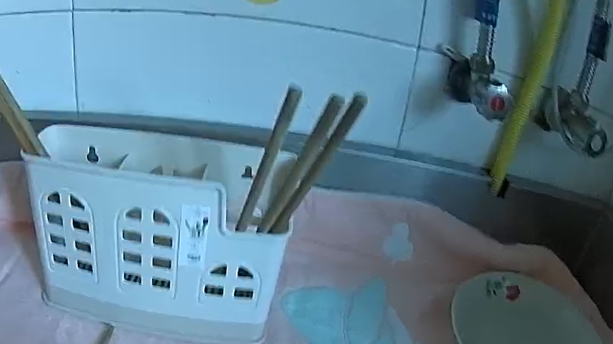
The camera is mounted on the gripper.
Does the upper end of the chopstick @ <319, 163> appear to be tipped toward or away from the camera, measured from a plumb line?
Toward
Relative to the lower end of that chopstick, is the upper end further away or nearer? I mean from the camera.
Nearer
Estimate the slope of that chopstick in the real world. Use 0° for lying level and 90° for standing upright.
62°
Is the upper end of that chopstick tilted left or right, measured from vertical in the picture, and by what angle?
Right by 34°
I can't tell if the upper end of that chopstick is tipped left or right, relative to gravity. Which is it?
Right
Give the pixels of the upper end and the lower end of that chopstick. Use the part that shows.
<364, 94> and <272, 232>
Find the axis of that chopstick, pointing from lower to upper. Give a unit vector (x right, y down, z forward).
x=0.38, y=-0.56, z=-0.73
